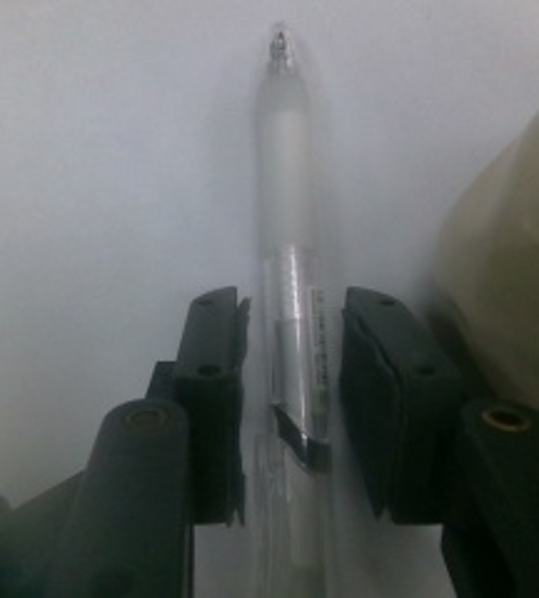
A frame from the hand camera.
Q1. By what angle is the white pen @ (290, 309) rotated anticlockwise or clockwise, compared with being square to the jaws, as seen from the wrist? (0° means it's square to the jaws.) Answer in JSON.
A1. {"direction": "anticlockwise", "degrees": 1}

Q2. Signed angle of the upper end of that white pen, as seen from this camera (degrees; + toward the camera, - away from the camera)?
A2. -21

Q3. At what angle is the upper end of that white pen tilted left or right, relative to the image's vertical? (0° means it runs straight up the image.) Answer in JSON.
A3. {"direction": "left", "degrees": 2}

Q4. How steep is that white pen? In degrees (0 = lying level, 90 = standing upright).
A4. 6°

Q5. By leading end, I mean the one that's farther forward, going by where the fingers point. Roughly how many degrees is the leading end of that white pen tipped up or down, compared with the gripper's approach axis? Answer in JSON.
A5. {"direction": "up", "degrees": 54}

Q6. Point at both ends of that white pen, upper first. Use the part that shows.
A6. (279, 28) and (301, 597)

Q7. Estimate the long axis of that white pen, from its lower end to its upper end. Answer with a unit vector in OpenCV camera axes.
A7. (-0.03, -0.95, 0.30)

